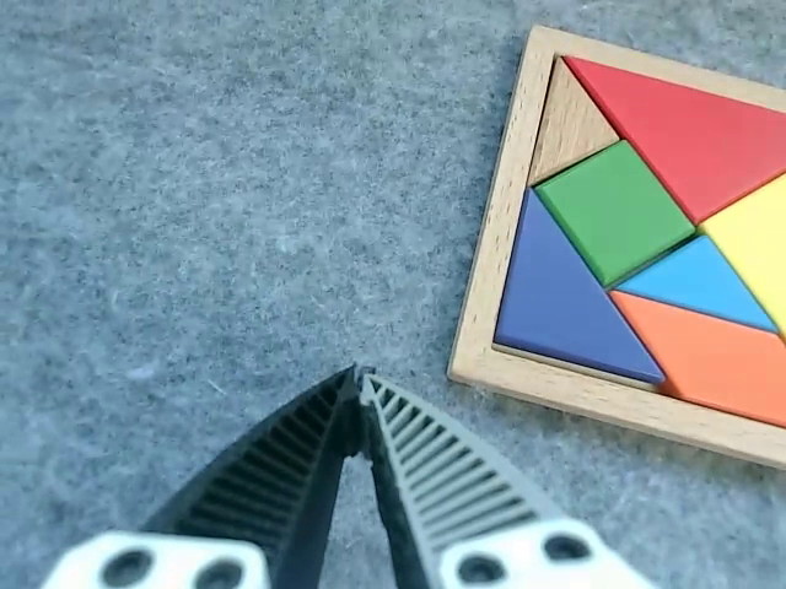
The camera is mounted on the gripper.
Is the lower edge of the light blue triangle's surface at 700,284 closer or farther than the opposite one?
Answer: Closer.
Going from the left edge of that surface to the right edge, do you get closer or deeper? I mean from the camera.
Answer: Deeper.
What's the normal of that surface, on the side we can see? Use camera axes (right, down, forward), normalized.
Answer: (0.08, -0.29, -0.95)
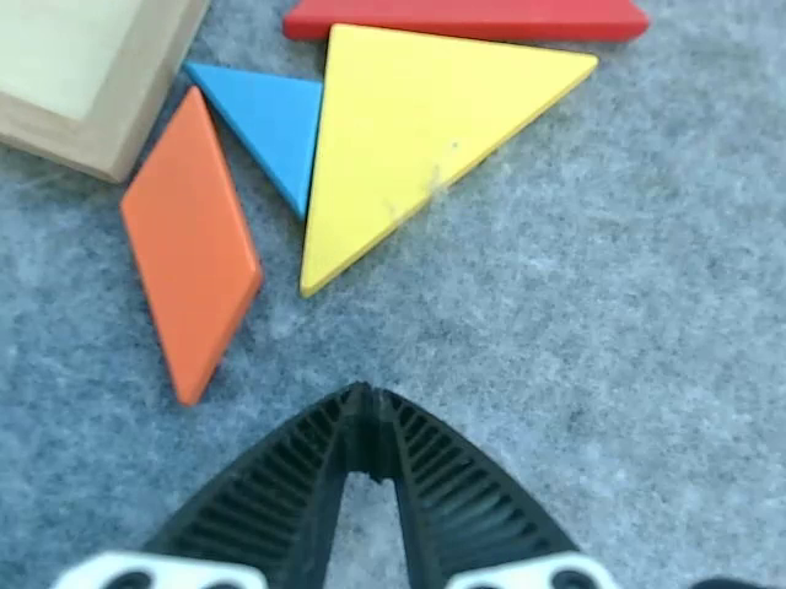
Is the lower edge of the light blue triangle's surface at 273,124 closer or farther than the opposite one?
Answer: Closer.
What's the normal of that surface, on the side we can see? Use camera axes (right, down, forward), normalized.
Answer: (0.08, -0.18, -0.98)
